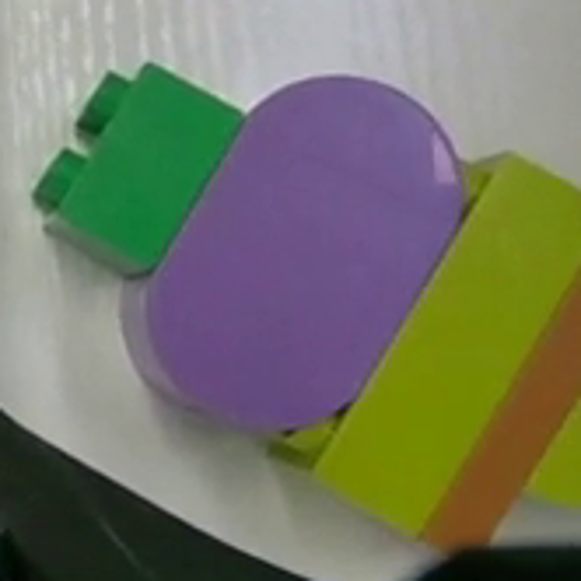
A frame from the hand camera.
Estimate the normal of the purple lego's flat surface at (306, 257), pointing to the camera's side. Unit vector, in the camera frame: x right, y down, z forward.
x=0.23, y=-0.02, z=-0.97
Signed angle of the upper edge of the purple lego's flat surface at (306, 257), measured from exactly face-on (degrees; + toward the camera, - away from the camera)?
-3
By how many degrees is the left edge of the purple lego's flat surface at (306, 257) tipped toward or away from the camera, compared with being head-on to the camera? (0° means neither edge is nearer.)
14 degrees toward
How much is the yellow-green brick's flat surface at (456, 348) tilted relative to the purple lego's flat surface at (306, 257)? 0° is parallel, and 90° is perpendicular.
1 degree
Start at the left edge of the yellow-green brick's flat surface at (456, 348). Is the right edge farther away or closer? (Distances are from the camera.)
farther away
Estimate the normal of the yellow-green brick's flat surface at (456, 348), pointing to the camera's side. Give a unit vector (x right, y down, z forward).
x=0.24, y=-0.02, z=-0.97
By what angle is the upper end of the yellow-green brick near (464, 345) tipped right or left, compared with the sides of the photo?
30 degrees right
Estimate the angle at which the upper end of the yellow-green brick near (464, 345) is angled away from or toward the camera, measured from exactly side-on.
9 degrees away
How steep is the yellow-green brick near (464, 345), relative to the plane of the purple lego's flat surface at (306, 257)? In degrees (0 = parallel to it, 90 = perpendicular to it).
0 degrees
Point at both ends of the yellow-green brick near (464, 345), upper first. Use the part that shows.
(561, 175) and (370, 509)
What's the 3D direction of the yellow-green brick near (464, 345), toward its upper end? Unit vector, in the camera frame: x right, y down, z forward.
x=0.47, y=-0.87, z=0.14
